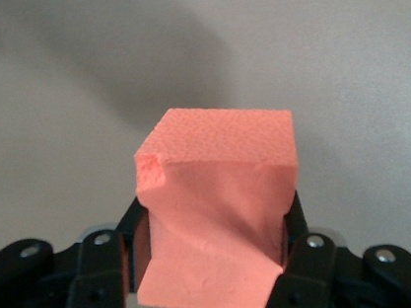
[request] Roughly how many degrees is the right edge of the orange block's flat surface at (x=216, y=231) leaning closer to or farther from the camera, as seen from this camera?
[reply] 8° closer
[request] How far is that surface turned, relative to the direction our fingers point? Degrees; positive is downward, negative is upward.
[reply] 6
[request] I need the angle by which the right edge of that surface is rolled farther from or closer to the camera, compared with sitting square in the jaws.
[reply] 3° closer
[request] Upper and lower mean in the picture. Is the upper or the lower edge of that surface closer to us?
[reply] upper
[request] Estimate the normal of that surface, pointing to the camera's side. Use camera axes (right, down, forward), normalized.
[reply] x=-0.14, y=0.38, z=-0.91
